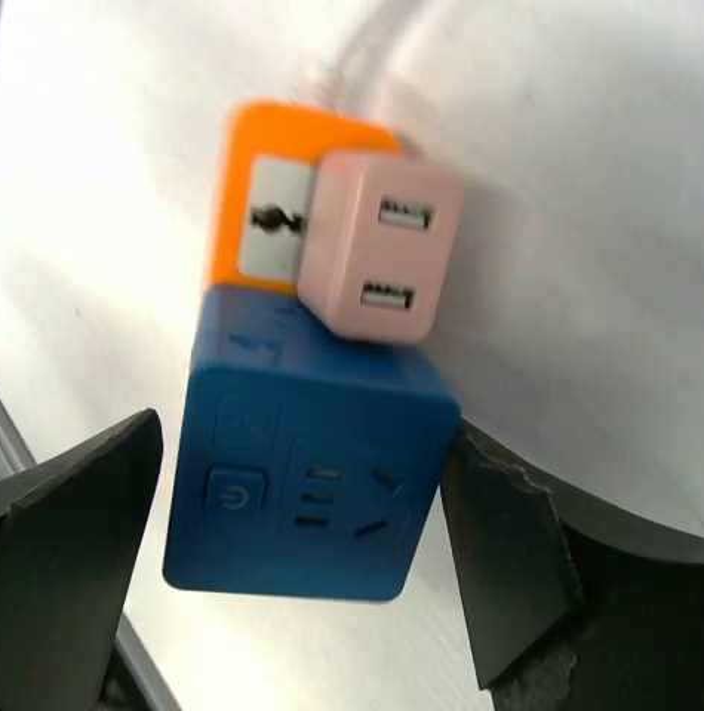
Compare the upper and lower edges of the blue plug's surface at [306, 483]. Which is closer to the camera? upper
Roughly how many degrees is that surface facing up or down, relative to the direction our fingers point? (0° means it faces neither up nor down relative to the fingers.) 31° up
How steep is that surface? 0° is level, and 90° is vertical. 49°
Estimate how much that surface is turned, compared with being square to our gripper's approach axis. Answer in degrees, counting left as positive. -10
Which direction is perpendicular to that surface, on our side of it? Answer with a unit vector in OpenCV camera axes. [0.19, 0.33, -0.93]
